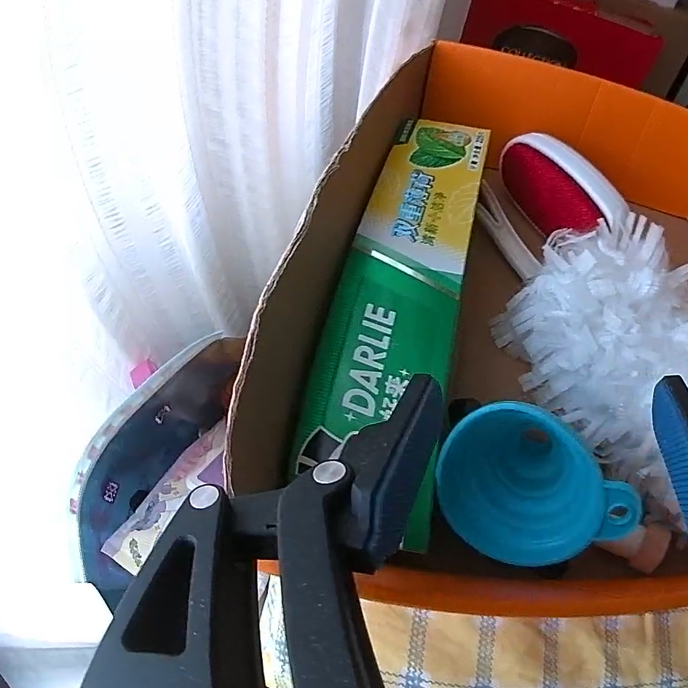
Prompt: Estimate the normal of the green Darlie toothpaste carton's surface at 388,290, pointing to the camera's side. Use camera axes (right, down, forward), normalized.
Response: (-0.12, -0.44, -0.89)

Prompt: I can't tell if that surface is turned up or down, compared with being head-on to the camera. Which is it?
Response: up

